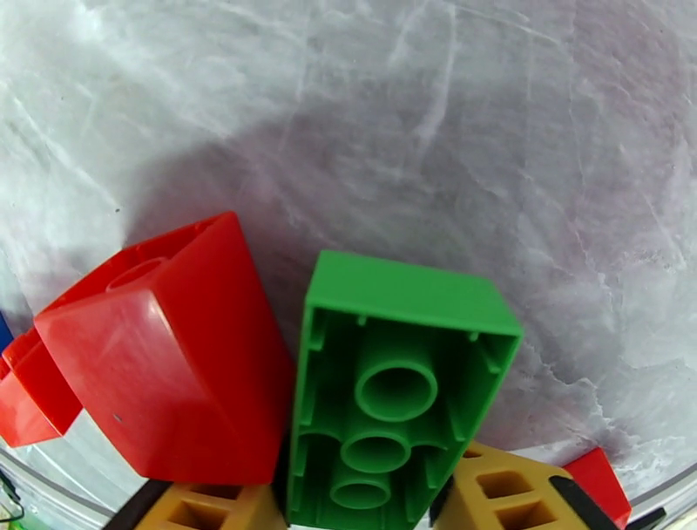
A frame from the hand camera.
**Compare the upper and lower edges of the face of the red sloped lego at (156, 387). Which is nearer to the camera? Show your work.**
Normal (right, down, forward): (0.01, 0.37, -0.93)
Result: the upper edge

